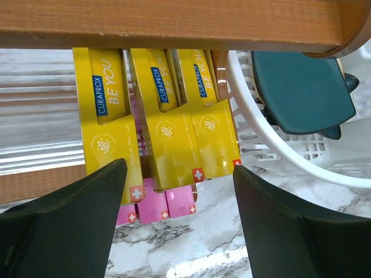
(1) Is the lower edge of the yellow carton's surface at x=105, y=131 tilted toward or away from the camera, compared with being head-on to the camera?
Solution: Toward.
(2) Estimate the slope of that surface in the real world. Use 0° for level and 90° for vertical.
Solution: 1°.
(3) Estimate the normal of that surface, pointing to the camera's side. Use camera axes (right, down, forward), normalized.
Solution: (0.28, -0.21, -0.94)
